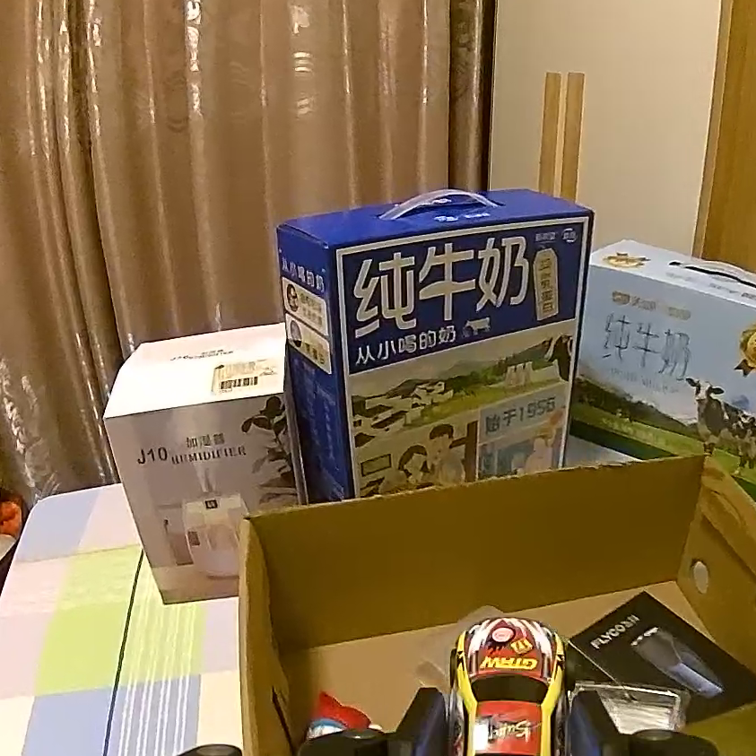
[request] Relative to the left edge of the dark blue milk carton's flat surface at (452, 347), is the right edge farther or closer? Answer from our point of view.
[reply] Farther.
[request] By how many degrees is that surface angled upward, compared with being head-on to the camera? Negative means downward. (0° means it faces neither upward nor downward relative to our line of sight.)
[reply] -23
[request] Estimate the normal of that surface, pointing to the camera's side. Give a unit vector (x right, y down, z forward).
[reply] (0.48, 0.35, -0.81)
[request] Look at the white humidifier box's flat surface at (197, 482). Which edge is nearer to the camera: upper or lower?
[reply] The upper edge.
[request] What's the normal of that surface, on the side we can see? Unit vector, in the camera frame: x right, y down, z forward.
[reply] (0.09, 0.42, -0.90)
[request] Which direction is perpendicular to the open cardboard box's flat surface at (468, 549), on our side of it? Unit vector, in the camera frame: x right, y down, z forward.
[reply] (0.14, 0.42, -0.90)
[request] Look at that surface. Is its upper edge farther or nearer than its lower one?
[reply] Nearer.
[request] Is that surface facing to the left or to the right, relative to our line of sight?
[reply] To the right.
